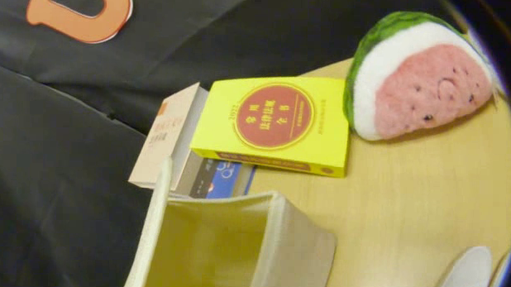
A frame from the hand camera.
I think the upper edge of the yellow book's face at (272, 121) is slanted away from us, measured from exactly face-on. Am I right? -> Yep.
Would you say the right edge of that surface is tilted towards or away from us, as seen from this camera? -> Towards us.
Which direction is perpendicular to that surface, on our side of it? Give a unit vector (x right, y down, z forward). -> x=-0.34, y=-0.47, z=-0.82
